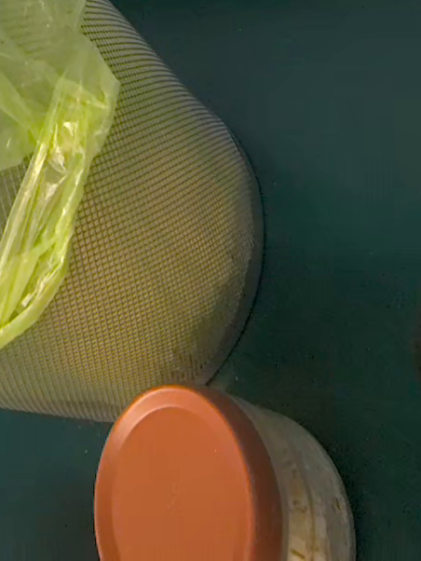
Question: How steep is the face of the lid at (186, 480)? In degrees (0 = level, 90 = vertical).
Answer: 1°

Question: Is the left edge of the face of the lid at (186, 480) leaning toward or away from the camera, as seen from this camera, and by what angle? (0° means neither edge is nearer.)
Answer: away by 31°

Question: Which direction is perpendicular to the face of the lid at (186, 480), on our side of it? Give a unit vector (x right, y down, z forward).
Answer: (-0.48, -0.25, -0.84)

